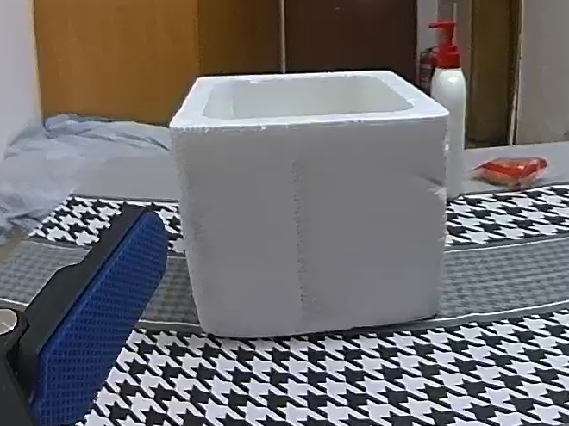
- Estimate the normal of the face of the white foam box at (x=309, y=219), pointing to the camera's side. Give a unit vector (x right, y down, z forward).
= x=0.04, y=0.42, z=-0.91
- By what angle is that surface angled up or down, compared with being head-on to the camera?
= 26 degrees down
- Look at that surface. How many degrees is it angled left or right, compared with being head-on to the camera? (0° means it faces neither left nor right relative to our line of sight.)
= 6 degrees right
